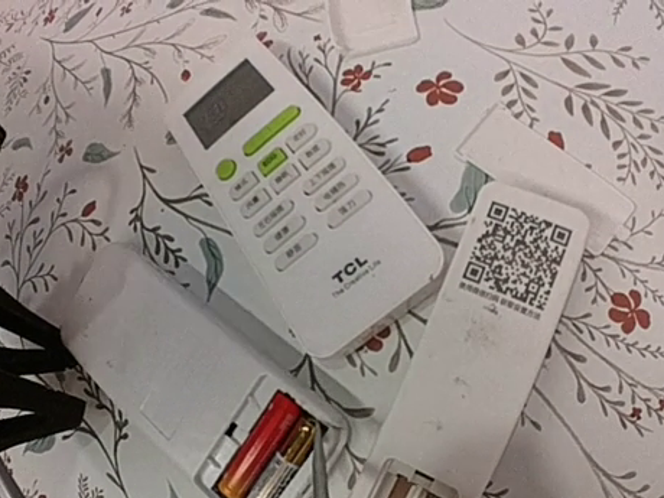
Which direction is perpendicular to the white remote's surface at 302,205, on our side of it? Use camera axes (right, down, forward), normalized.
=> (-0.37, -0.27, -0.89)
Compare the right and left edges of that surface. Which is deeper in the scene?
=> left
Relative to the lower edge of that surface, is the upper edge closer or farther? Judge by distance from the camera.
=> farther
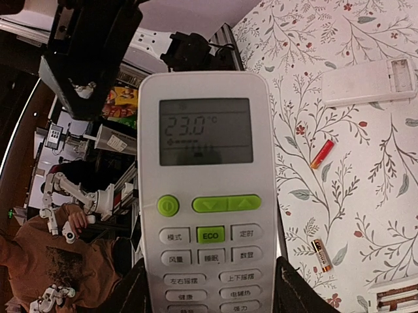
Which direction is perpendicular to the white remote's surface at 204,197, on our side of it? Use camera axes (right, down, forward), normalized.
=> (0.00, -0.05, -1.00)
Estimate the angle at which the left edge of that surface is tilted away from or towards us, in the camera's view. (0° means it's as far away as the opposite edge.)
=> away by 1 degree
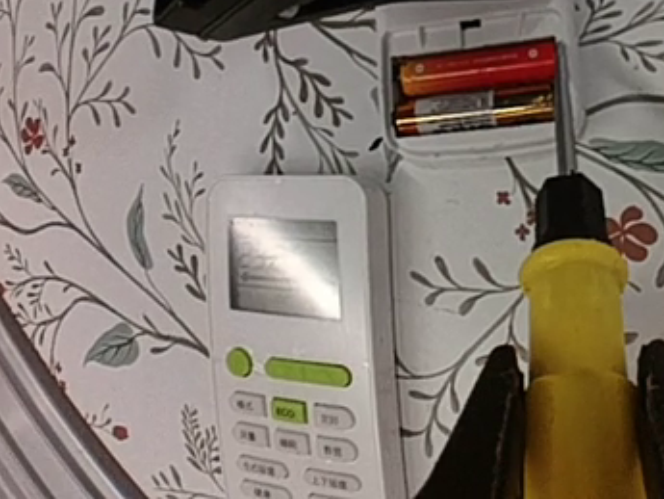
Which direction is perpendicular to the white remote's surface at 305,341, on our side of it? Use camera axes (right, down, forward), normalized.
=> (-0.46, 0.02, -0.89)
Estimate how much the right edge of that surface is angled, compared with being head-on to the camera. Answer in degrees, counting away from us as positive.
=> -30
